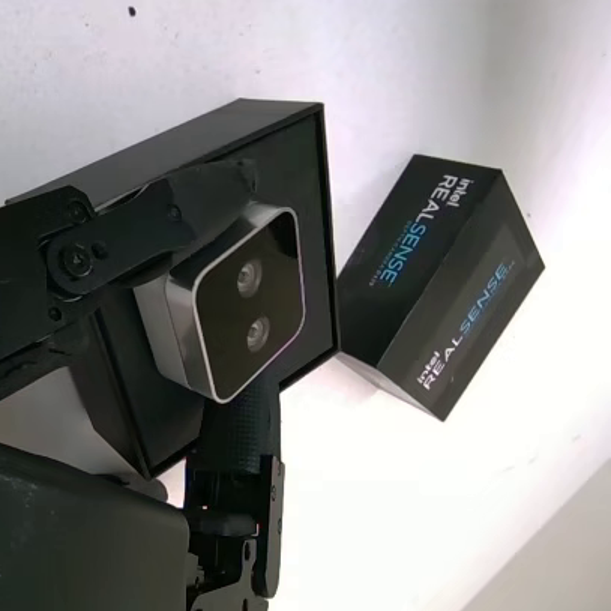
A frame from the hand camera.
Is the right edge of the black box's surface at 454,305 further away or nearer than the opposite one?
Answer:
further away
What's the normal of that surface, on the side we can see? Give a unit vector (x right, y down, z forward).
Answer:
(0.72, 0.34, -0.61)
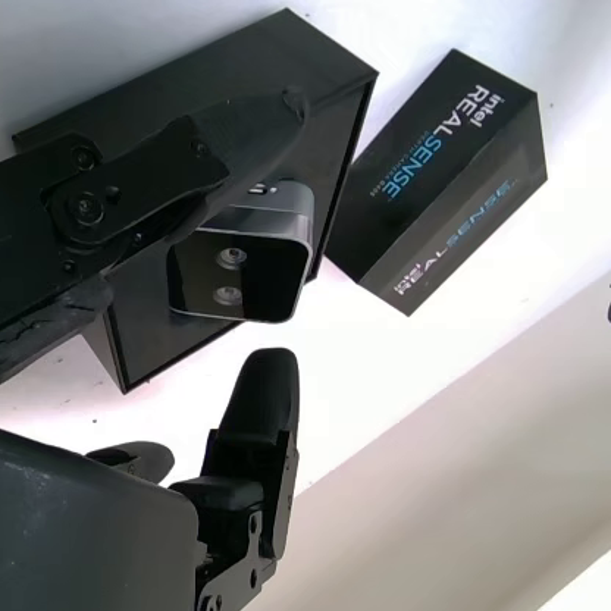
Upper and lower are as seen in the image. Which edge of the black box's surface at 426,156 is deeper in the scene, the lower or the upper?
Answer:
upper
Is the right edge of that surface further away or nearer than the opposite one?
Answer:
nearer
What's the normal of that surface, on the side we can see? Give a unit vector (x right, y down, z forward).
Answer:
(-0.33, -0.14, -0.93)
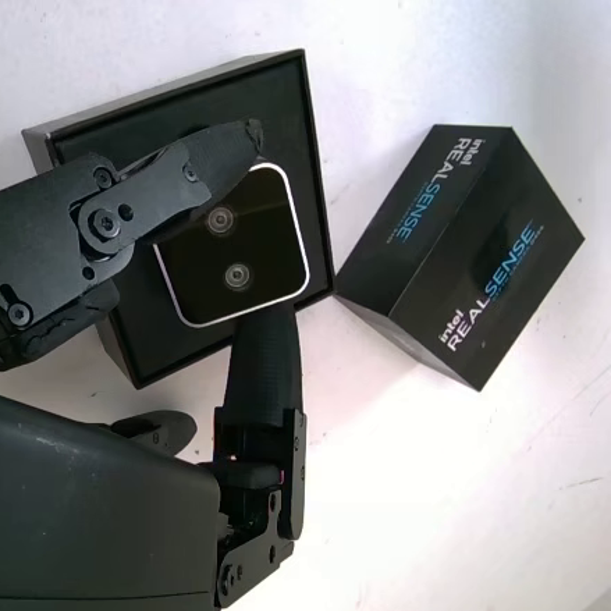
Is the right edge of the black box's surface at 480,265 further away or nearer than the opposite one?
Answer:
further away
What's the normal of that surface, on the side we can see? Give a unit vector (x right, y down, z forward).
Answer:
(0.59, 0.31, -0.75)
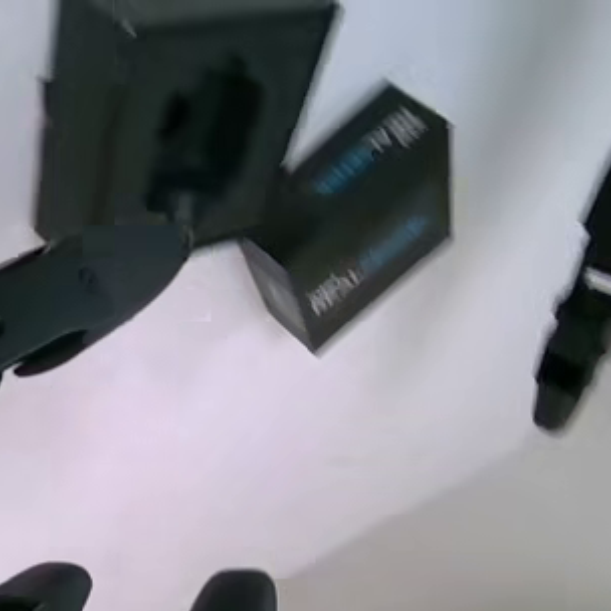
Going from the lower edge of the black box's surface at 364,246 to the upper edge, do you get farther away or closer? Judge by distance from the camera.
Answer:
closer
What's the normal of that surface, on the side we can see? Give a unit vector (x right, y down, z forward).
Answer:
(0.64, 0.60, -0.48)
